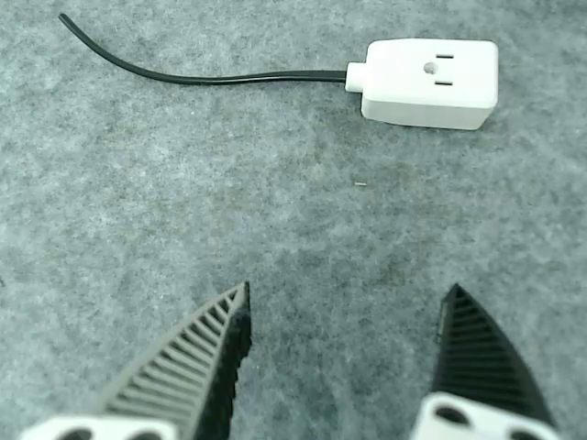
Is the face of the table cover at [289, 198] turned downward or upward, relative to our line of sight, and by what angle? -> 19 deg up
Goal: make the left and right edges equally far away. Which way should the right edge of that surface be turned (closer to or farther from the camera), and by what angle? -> Turn it 1 deg farther from the camera
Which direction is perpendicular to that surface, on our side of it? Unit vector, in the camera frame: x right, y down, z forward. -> (-0.01, -0.27, -0.96)
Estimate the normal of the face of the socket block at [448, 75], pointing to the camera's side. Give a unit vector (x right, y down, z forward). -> (-0.09, -0.25, -0.96)
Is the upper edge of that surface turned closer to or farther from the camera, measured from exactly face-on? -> Farther
